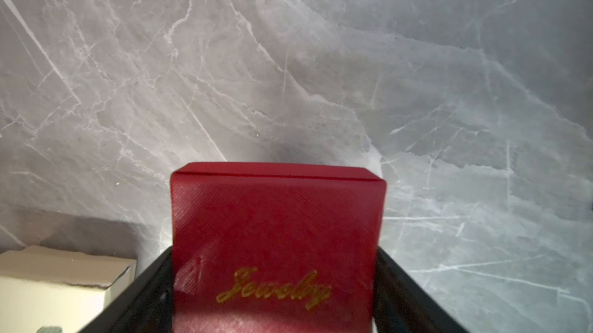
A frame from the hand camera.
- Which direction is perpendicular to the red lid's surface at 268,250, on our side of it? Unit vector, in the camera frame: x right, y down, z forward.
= [0.10, 0.18, -0.98]
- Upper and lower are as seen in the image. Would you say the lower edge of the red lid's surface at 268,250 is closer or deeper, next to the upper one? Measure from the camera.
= deeper
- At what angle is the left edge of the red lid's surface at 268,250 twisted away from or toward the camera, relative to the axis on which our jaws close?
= 0 degrees
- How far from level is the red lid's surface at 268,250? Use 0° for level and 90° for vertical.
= 1 degree
